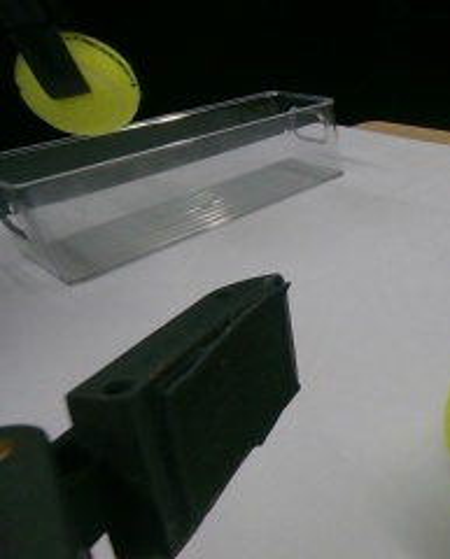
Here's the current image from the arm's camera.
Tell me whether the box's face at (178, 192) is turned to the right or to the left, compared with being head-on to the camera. Right
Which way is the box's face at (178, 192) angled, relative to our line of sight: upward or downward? Down
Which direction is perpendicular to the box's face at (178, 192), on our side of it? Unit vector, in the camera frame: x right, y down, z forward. [0.51, 0.31, -0.80]
